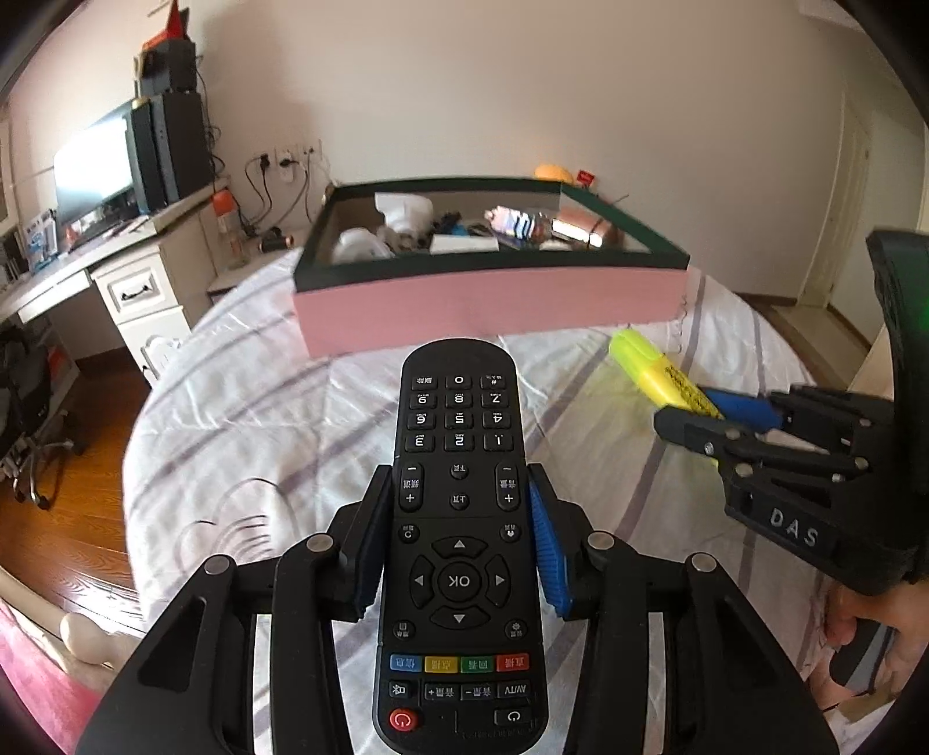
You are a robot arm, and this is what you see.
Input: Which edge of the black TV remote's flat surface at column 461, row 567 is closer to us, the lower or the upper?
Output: lower
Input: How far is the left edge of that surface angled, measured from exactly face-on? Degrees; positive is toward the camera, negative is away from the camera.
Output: -1
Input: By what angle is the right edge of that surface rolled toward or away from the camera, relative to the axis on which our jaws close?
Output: 3 degrees toward
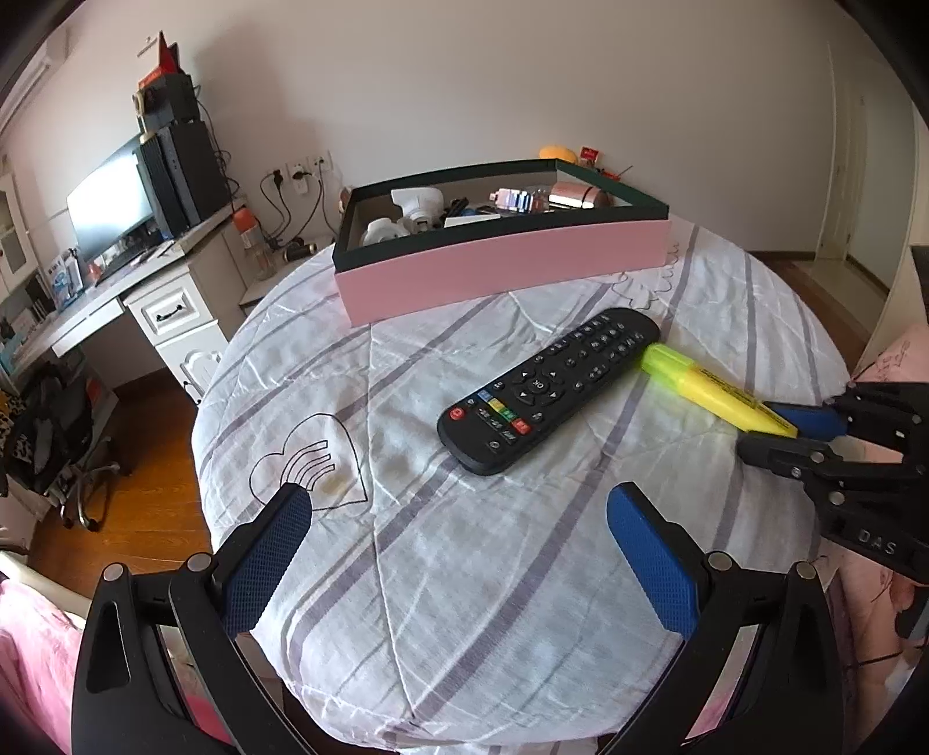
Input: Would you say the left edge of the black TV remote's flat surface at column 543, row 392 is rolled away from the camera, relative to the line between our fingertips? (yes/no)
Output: yes
